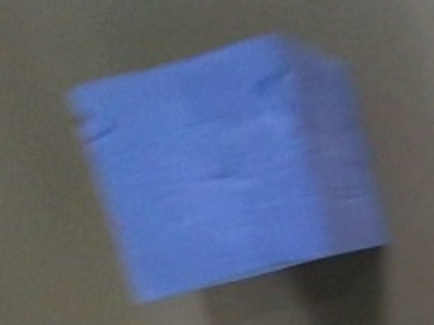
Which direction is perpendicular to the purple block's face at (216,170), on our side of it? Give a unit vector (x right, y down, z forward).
x=-0.49, y=-0.06, z=-0.87
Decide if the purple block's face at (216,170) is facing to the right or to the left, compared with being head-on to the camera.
Left
